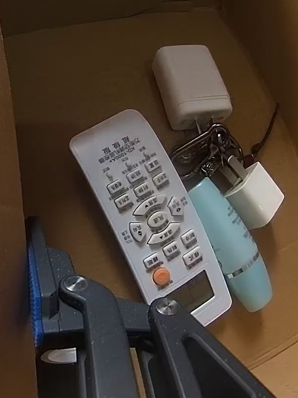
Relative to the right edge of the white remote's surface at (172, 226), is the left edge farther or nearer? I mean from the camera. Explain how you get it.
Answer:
Normal (right, down, forward): [0.30, -0.11, -0.95]
Result: nearer
